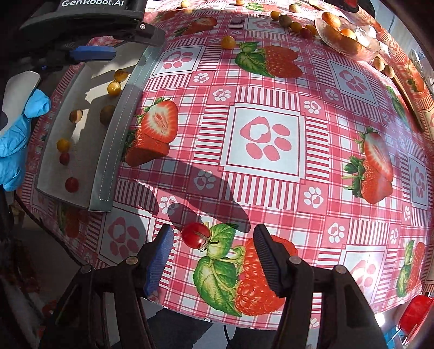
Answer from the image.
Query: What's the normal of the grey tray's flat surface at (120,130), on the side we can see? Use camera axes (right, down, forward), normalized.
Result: (0.99, 0.09, -0.11)
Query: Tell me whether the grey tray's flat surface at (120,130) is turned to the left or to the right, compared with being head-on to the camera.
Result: right
